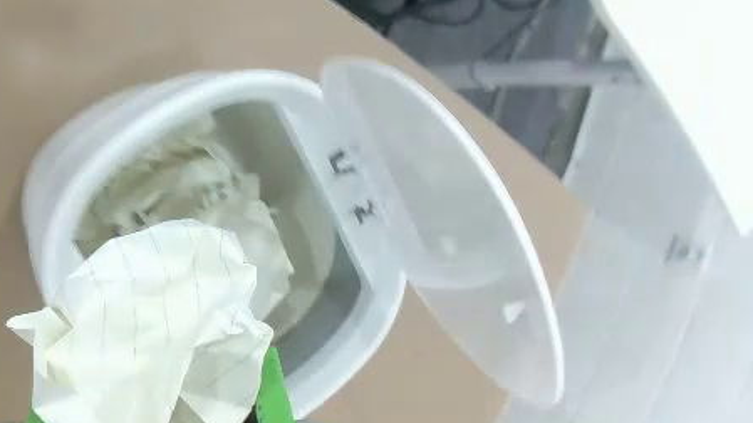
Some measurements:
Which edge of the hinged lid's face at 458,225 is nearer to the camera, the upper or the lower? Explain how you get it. Normal (right, down, forward): (-0.85, 0.48, -0.23)
Result: Upper.
